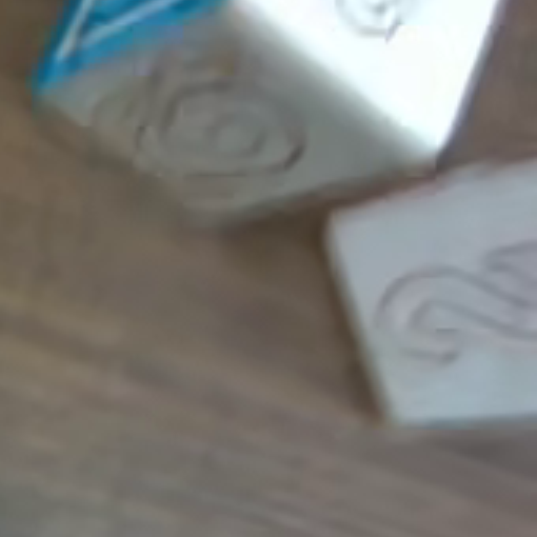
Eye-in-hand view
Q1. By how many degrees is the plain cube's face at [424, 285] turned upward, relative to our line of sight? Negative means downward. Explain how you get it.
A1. Normal (right, down, forward): [-0.56, 0.24, -0.79]
Result: -17

